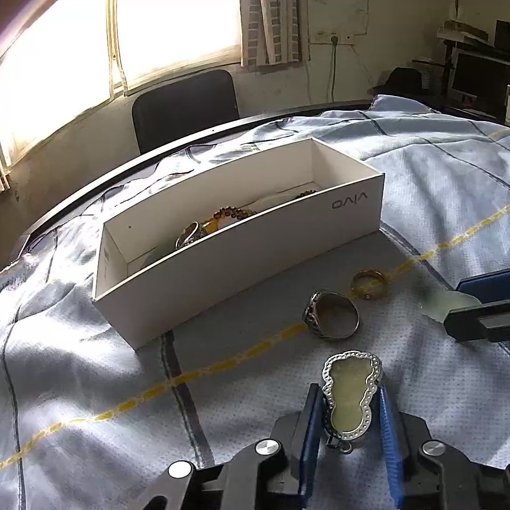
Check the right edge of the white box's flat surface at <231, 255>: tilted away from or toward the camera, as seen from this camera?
away
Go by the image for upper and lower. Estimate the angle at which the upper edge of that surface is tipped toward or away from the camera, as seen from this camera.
toward by 33°
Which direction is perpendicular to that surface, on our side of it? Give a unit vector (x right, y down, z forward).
[0.37, 0.52, -0.77]
